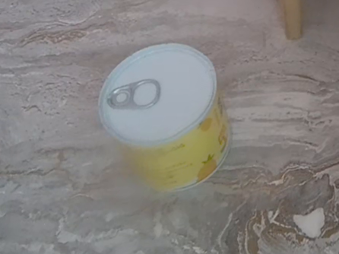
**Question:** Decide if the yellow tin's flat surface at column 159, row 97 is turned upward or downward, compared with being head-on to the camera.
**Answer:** Up.

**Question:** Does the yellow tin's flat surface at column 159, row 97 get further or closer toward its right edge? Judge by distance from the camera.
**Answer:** Closer.

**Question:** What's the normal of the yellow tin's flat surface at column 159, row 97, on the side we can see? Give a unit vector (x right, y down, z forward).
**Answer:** x=-0.26, y=-0.50, z=-0.83

